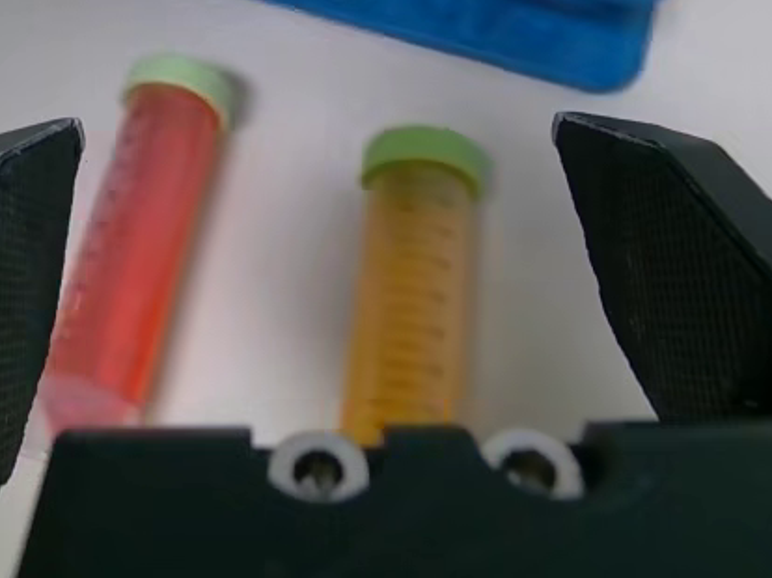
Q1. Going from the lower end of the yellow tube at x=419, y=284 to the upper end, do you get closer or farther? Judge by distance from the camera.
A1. Farther.

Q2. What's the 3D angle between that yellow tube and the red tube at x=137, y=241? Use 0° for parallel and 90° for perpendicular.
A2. 1 degree.

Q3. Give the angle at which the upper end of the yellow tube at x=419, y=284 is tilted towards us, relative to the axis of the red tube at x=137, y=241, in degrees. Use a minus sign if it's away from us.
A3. 1

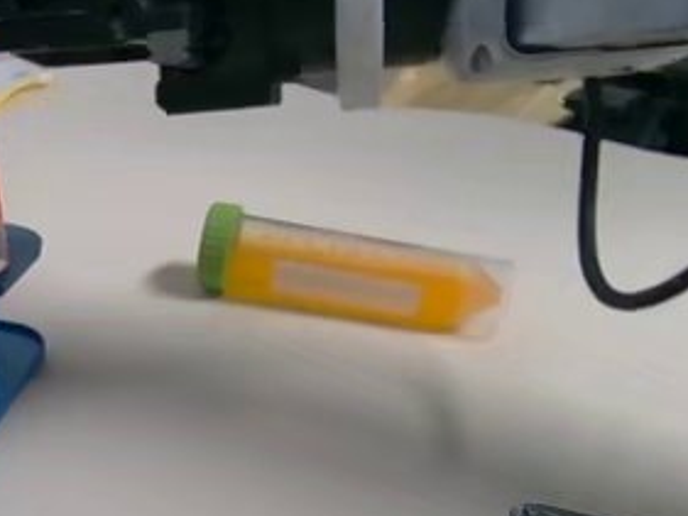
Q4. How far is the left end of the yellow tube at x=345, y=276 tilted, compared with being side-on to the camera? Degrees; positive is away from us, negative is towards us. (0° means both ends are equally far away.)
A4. 0

